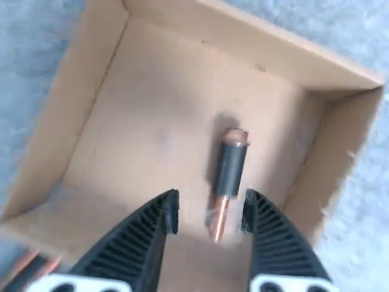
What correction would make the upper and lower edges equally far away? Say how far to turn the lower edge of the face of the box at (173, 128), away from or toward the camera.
0°

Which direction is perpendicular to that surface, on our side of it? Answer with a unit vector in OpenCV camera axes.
x=-0.01, y=0.06, z=-1.00

